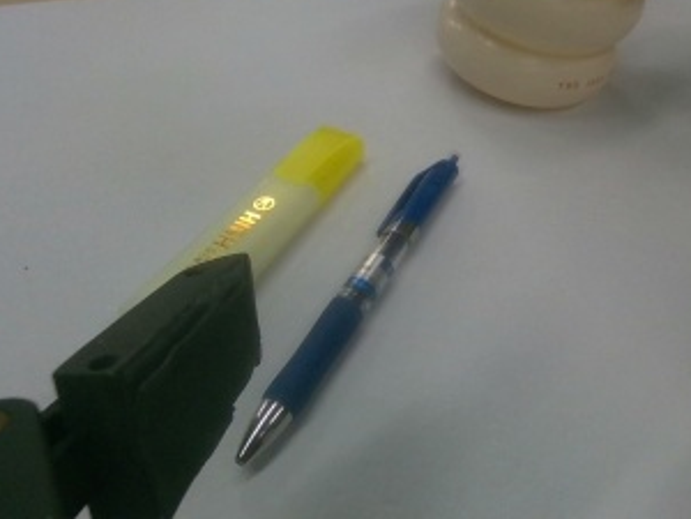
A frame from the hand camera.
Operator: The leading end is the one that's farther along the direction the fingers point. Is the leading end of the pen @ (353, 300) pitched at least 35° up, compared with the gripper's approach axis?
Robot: nope
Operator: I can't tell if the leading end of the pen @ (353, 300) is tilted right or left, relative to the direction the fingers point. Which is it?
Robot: right
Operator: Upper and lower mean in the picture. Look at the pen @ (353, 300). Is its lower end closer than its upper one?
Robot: yep
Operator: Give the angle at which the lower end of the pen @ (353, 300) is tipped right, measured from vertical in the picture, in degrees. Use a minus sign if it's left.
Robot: -34
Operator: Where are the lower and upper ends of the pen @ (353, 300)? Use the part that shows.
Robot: (242, 465) and (450, 153)
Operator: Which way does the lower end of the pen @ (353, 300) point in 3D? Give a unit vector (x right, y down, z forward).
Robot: (-0.48, 0.66, -0.58)
